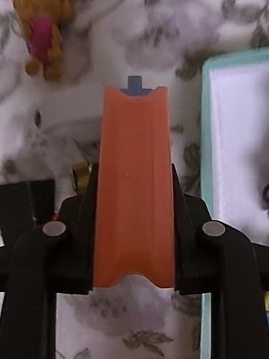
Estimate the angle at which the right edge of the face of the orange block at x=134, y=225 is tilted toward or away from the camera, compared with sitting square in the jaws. Toward by 7°
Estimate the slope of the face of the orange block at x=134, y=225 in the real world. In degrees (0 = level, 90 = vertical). 30°
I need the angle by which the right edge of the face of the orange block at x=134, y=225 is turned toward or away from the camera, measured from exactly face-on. Toward by 6°
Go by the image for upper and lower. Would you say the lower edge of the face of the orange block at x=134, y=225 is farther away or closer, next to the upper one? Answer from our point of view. Closer
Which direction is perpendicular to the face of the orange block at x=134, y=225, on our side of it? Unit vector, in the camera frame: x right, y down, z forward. x=-0.10, y=-0.42, z=-0.90
